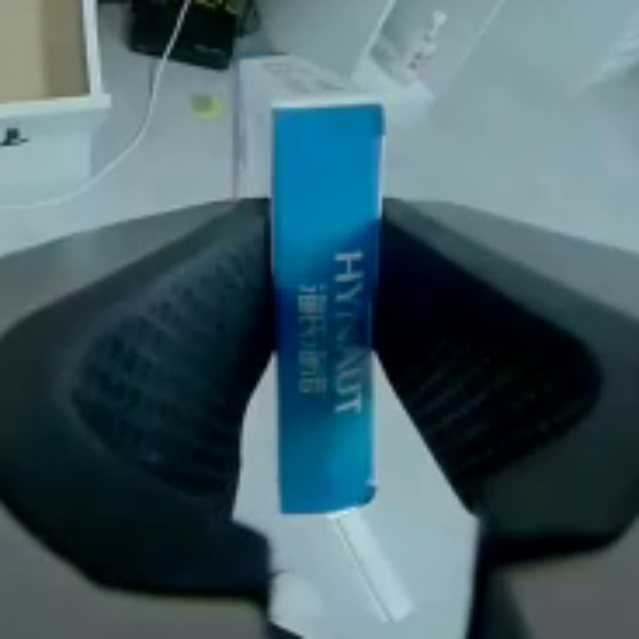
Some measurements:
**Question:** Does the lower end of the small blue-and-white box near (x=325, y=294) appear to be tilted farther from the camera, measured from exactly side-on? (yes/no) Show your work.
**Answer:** Ends: lower (x=327, y=516); upper (x=323, y=95)
Axis, upper to lower (right, down, forward): (0.01, 0.89, 0.45)
Result: yes

